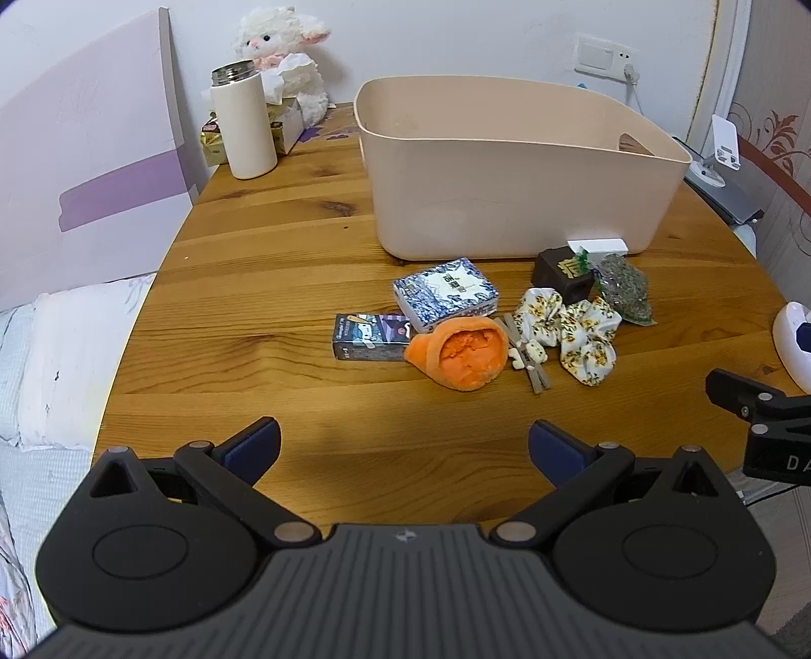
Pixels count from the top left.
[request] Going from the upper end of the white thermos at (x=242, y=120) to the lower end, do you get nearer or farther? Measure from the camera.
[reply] farther
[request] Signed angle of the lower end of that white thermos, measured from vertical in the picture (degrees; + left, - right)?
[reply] -11
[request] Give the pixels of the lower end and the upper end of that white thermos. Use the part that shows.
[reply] (x=255, y=178) and (x=232, y=63)
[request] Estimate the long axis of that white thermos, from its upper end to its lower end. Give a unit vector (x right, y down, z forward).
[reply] x=-0.01, y=0.63, z=0.78
